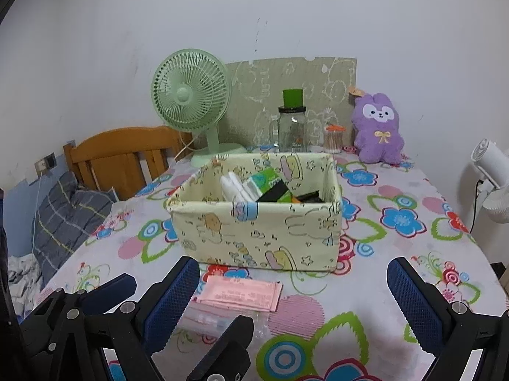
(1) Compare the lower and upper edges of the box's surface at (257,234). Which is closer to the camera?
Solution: upper
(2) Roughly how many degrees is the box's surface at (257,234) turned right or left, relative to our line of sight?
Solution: 14 degrees left
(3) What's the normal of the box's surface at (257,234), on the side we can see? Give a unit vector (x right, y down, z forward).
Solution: x=-0.20, y=0.49, z=-0.85
